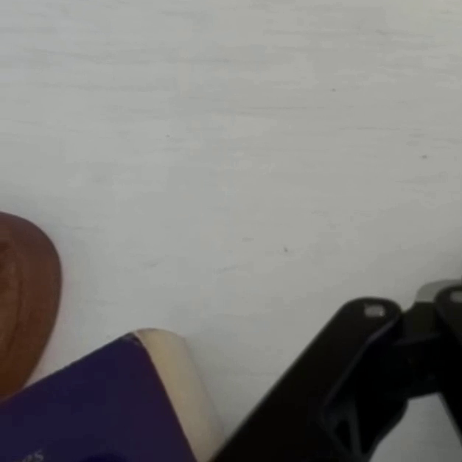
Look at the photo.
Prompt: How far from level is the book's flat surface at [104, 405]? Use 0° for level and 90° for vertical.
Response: 3°.

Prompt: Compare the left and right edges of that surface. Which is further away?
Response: The left edge.

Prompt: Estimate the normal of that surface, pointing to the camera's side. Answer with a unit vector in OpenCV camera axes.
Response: [-0.36, -0.14, -0.92]

